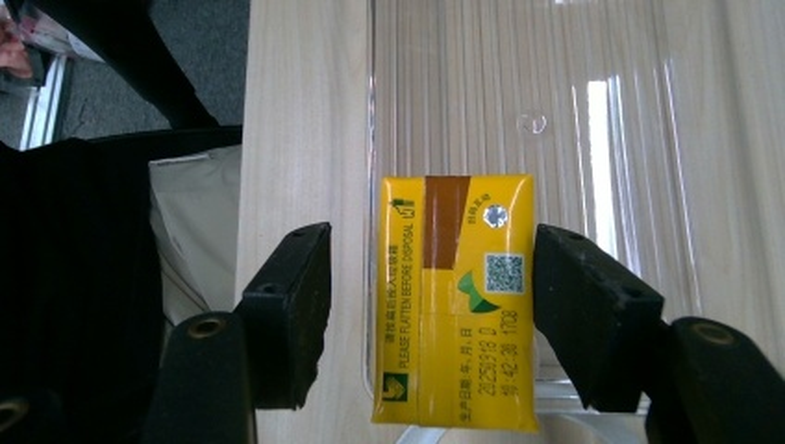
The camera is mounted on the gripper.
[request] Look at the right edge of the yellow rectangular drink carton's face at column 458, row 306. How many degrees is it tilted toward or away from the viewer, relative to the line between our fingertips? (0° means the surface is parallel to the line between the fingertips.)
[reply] Toward by 7 deg
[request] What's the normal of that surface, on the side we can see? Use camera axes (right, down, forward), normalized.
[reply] [-0.12, -0.17, -0.98]
